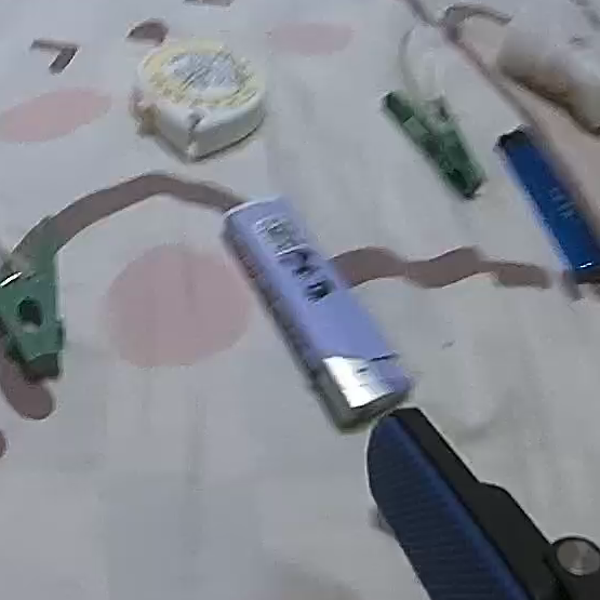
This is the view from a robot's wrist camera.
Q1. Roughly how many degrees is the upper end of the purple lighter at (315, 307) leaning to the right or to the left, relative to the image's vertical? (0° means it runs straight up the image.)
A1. to the left by 32 degrees

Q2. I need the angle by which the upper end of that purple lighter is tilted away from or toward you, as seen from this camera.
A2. away from me by 24 degrees

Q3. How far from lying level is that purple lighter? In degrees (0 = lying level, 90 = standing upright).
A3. 1 degree

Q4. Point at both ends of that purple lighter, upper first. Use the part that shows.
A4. (245, 198) and (380, 417)

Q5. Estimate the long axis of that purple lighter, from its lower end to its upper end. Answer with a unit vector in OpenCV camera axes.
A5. (-0.48, -0.77, 0.41)

